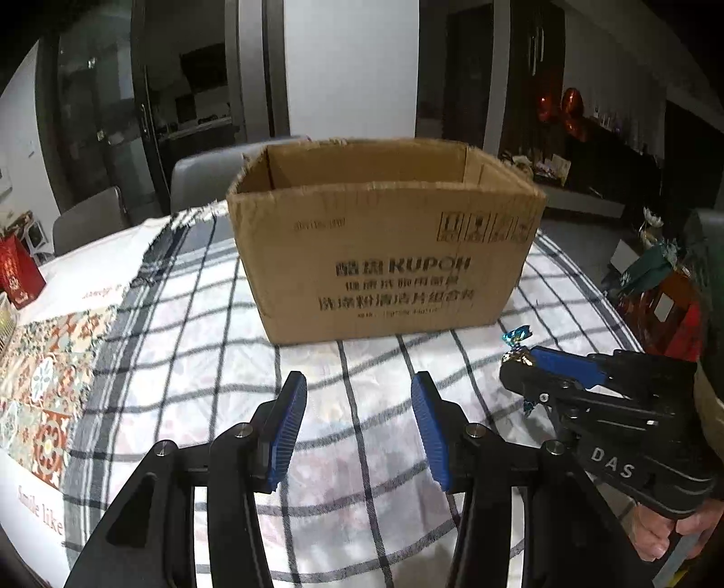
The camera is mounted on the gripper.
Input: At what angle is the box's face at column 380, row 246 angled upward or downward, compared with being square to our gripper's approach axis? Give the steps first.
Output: Normal (right, down, forward): [0.12, 0.69, -0.71]
Fingers: [-0.02, -0.22, 0.98]
Result: Down by 32°.
